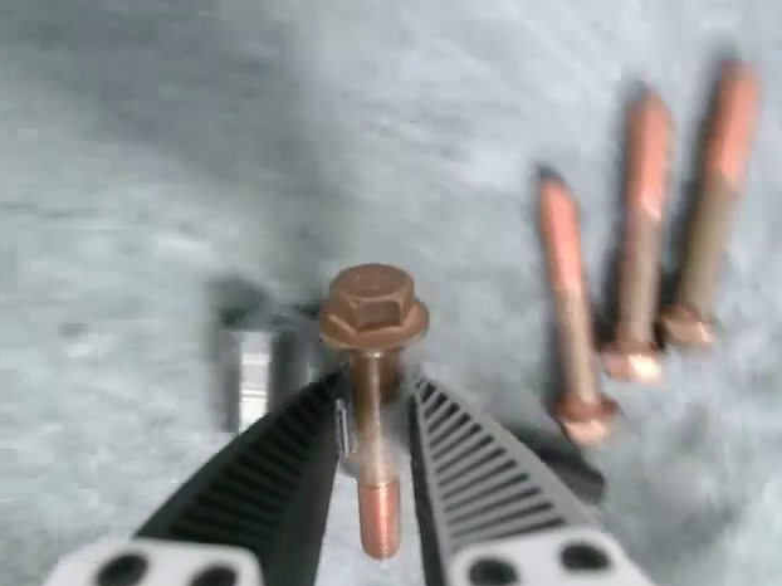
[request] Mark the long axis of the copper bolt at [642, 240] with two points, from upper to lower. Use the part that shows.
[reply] [654, 91] and [631, 380]
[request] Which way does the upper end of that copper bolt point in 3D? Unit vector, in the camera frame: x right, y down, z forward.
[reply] x=-0.02, y=-0.98, z=-0.20
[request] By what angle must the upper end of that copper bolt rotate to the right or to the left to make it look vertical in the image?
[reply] turn it 5° left
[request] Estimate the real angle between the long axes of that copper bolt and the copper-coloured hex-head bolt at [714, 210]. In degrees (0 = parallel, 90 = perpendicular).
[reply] 7°
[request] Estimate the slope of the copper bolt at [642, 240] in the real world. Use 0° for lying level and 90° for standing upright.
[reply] 5°
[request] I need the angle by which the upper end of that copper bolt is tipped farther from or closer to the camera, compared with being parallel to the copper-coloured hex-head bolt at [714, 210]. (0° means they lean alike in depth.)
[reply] 3° closer
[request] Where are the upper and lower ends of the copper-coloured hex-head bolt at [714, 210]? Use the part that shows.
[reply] [746, 61] and [684, 345]
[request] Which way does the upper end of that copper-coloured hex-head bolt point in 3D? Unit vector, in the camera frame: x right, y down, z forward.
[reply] x=0.10, y=-0.98, z=-0.20
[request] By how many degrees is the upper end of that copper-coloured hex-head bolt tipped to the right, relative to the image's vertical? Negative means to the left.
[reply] 12
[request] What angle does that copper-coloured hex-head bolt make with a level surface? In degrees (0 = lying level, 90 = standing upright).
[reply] 5°
